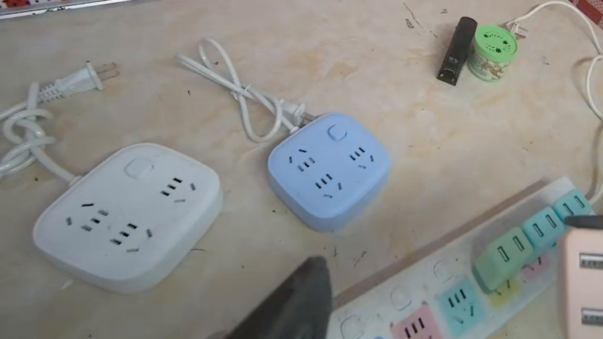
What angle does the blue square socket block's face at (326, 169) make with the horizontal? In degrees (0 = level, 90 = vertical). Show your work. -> Normal (right, down, forward): [-0.04, -0.53, -0.85]
Up: [-0.04, -0.54, -0.84]
Result: 1 degree.
